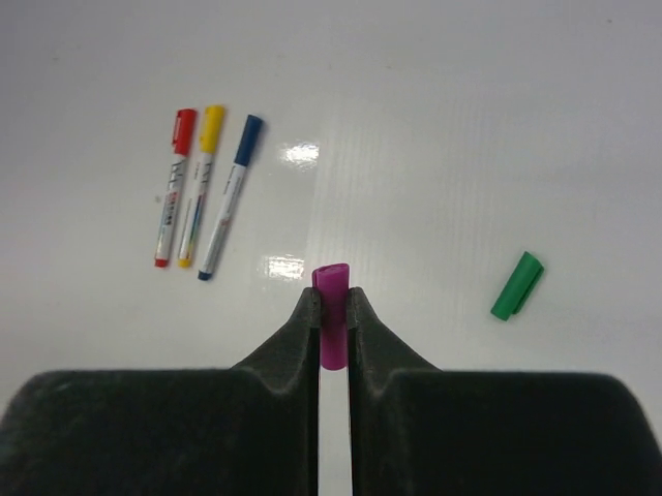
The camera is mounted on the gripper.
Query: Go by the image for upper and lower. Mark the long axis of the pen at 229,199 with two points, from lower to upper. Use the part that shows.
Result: 204,280 and 256,116
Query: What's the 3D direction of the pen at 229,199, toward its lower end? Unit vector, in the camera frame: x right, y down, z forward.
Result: x=-0.32, y=0.94, z=0.09
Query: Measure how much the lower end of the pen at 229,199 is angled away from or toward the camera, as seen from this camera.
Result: 3 degrees away
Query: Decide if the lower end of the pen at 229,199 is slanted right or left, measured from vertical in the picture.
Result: Left
